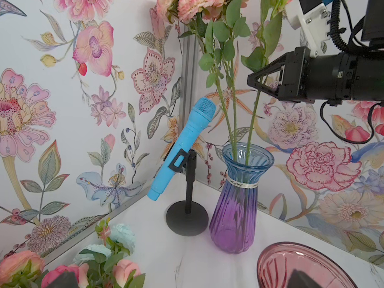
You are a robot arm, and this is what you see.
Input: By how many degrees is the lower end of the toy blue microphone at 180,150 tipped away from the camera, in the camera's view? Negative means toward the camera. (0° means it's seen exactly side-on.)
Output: 6
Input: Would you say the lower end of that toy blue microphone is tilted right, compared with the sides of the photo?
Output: No.
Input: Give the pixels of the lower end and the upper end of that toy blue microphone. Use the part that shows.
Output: 151,199 and 210,100
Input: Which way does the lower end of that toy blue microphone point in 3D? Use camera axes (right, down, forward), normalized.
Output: x=-0.54, y=0.84, z=0.05
